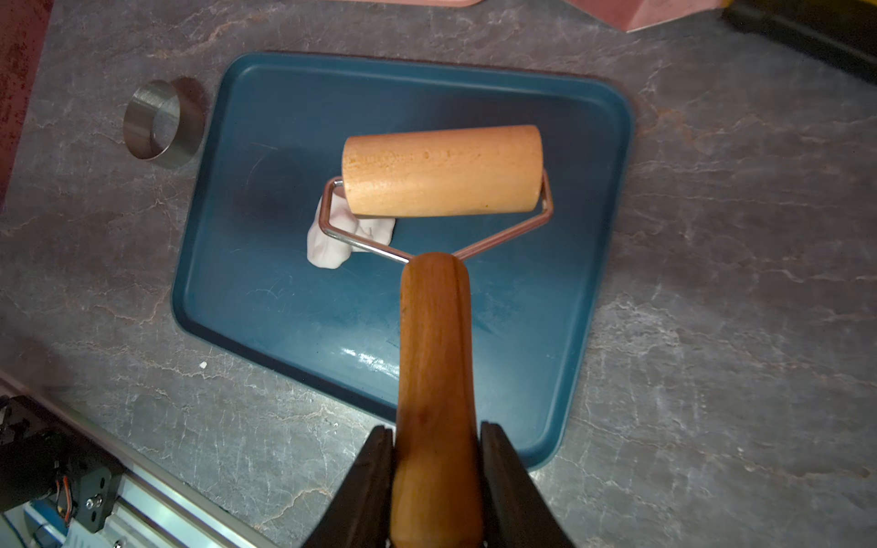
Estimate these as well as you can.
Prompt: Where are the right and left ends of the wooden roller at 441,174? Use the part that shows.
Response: 542,170 and 342,178

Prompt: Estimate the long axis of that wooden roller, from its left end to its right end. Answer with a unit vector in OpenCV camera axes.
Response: [1.00, -0.02, -0.04]

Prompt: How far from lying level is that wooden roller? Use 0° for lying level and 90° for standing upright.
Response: 12°

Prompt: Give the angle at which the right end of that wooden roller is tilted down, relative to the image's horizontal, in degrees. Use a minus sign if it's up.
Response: -2

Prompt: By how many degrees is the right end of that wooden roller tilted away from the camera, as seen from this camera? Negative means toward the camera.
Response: -1

